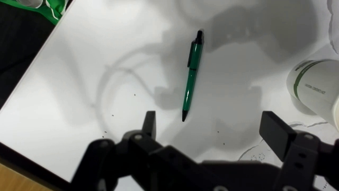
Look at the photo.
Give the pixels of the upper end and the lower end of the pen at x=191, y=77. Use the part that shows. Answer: x=200, y=30 and x=184, y=121
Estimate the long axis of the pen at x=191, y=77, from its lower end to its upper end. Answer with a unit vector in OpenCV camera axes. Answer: x=0.13, y=-0.94, z=-0.32
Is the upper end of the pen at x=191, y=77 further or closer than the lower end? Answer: Closer
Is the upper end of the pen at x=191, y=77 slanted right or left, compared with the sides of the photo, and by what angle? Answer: 10° right
